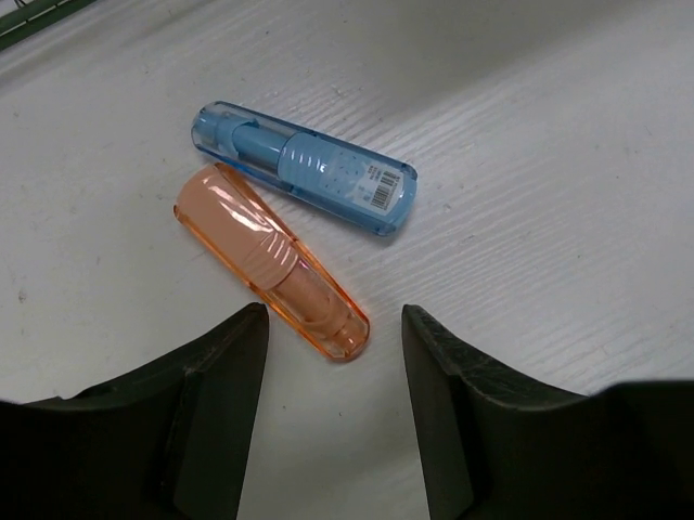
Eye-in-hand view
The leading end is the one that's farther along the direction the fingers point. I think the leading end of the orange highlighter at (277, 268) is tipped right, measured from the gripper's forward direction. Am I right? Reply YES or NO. NO
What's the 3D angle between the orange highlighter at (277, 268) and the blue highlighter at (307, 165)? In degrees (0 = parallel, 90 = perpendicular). 22 degrees
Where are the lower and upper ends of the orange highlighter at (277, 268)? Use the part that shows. (359, 352) and (191, 178)
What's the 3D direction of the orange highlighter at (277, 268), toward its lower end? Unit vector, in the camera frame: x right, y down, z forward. (0.69, 0.72, -0.01)
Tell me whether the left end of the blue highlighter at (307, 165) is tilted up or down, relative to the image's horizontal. up
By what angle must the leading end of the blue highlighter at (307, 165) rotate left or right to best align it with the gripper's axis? turn it 67 degrees right
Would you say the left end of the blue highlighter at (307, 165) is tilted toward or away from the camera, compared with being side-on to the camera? away
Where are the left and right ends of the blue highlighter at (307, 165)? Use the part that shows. (195, 117) and (410, 209)
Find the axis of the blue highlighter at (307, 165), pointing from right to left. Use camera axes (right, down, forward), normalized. (-0.91, -0.41, 0.11)
